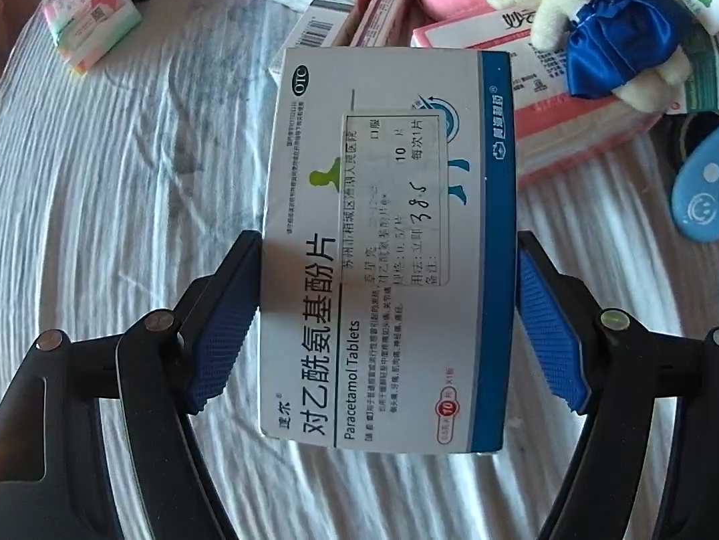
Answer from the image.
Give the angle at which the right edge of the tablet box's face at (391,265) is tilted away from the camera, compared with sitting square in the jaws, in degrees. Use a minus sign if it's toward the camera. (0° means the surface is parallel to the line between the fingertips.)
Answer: -3
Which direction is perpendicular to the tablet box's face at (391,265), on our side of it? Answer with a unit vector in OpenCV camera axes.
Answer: x=-0.11, y=0.02, z=-0.99
